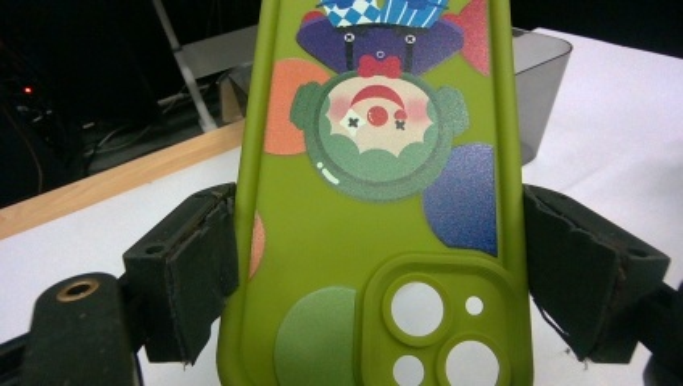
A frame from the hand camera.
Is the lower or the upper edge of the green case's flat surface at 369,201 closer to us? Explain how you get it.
Normal (right, down, forward): x=-0.04, y=-0.21, z=-0.98
Result: lower
